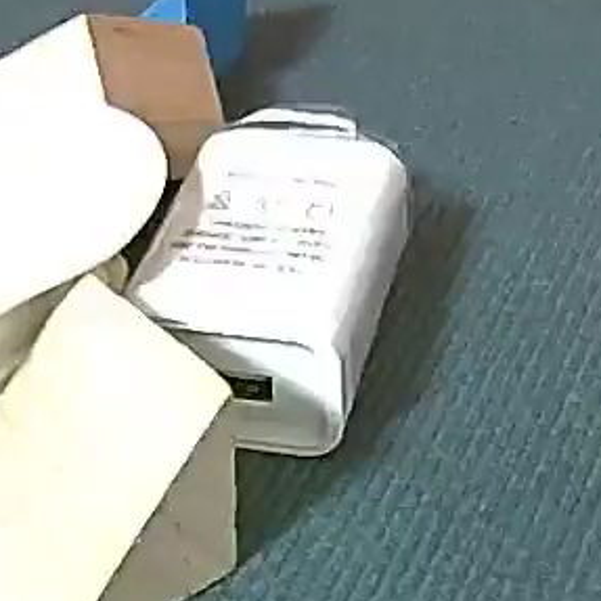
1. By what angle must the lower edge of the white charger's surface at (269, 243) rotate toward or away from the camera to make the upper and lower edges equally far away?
turn it away from the camera by 51°
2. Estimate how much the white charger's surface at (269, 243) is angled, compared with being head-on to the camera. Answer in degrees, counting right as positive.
1
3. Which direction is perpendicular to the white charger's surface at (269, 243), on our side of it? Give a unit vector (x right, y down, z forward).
(0.03, -0.75, -0.67)
